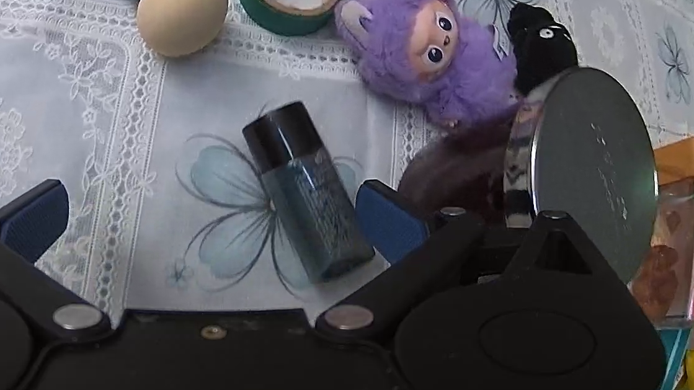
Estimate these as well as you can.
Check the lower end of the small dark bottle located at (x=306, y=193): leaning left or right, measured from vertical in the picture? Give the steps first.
Ends: lower (x=338, y=276); upper (x=274, y=109)
Result: Right.

